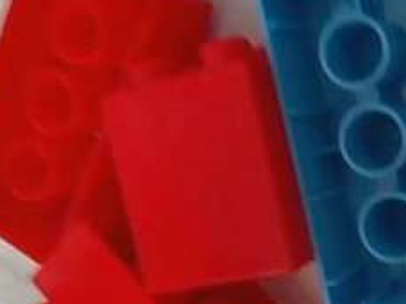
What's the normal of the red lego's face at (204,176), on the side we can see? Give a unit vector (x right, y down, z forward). (-0.54, 0.06, -0.84)
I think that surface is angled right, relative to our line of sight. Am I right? No
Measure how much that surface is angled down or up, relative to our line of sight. Down by 6 deg
